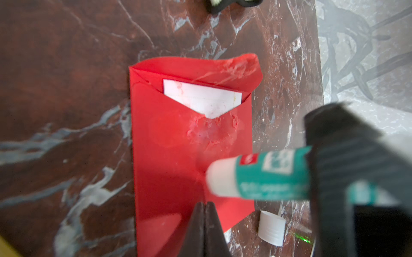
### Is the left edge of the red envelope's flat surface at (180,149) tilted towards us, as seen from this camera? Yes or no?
yes

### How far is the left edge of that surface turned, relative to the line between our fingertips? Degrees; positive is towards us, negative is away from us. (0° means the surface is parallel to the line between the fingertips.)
41

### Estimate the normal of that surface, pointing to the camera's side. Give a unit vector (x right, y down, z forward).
[0.66, 0.00, -0.75]

